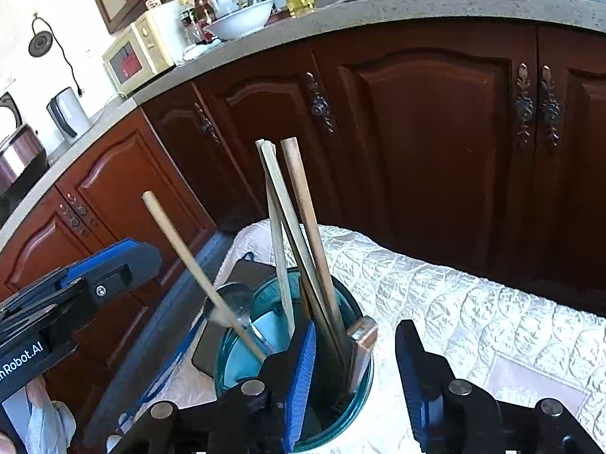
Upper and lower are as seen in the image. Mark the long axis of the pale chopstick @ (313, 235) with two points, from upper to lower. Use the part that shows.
(288, 138) and (340, 333)
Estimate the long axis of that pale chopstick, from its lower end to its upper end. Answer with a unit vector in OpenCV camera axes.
(-0.25, -0.92, -0.30)
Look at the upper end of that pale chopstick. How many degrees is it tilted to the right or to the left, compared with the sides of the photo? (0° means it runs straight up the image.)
15 degrees left
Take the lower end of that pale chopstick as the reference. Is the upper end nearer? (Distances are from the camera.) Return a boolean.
true
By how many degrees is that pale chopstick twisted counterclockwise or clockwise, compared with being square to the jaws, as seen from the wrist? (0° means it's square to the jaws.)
12 degrees CCW
